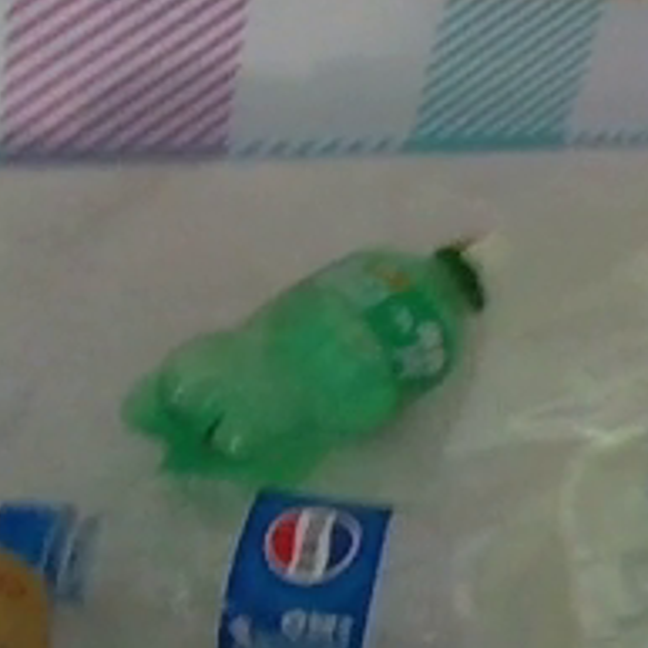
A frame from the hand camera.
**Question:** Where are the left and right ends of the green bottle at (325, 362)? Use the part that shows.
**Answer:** (153, 460) and (481, 274)

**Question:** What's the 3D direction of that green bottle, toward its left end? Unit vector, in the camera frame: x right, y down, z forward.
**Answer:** [-0.76, 0.45, -0.46]

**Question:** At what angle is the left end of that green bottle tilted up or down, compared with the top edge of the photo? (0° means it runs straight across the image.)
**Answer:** down by 30 degrees

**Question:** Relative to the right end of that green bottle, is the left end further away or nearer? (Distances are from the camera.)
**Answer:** nearer

